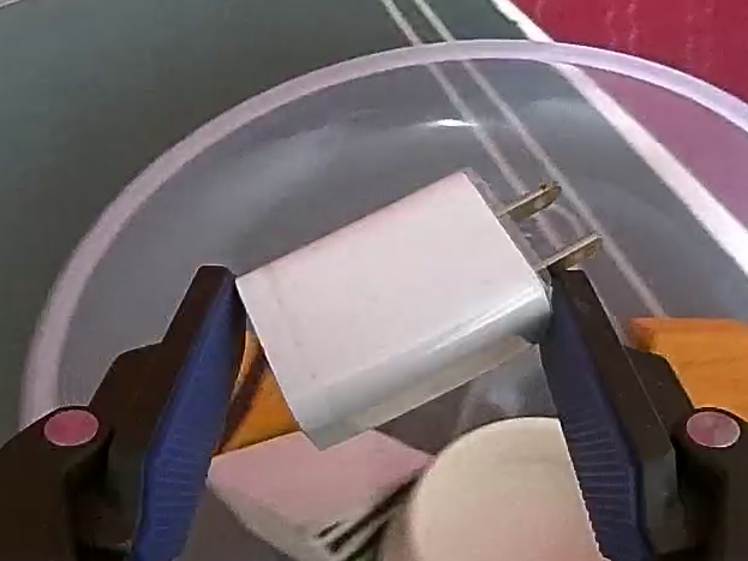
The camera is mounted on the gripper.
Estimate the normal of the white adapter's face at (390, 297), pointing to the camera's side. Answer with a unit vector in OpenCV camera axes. x=-0.15, y=-0.42, z=-0.90
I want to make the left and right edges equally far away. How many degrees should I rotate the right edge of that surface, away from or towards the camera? Turn it away from the camera by 8°
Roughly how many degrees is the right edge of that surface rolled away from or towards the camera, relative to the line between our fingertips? Towards by 8°
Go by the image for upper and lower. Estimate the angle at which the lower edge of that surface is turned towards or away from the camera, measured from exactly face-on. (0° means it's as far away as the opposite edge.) Towards by 24°
